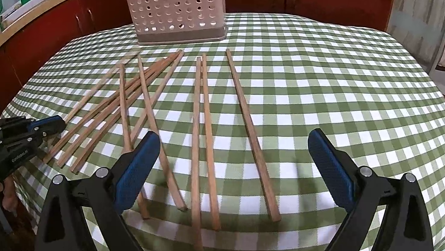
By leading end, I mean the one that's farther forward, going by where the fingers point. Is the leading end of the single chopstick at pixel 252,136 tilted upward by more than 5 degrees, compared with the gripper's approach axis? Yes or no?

yes

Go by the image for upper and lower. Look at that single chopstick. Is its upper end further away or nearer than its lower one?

further away

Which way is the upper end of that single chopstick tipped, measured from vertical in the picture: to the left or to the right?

left

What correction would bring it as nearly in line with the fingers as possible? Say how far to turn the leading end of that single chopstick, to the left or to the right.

turn it 10 degrees right

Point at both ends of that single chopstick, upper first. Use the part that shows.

227,49 and 277,221

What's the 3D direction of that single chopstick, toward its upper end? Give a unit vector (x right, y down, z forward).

(-0.12, -0.76, 0.63)

